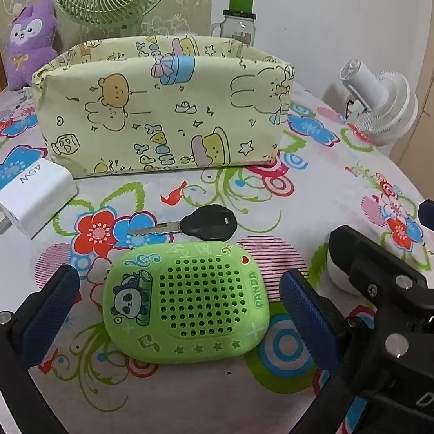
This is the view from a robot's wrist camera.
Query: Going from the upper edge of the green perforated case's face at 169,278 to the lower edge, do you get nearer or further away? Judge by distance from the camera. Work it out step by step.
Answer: Normal (right, down, forward): (0.14, -0.64, -0.75)
Result: Nearer.
